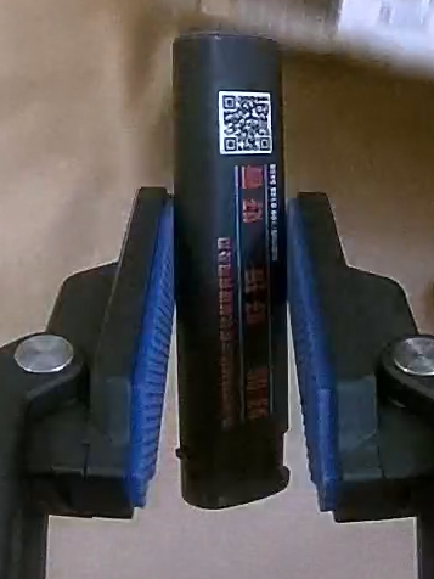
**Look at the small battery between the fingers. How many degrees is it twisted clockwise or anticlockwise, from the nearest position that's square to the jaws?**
0 degrees

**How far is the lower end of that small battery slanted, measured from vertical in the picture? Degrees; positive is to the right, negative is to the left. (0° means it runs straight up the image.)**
0

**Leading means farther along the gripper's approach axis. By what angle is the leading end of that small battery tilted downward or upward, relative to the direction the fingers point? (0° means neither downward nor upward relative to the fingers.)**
63 degrees upward

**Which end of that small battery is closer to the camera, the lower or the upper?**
the upper end

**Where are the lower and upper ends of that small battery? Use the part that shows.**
(229, 507) and (230, 32)

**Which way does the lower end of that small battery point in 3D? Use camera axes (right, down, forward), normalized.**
(0.00, 0.99, 0.16)

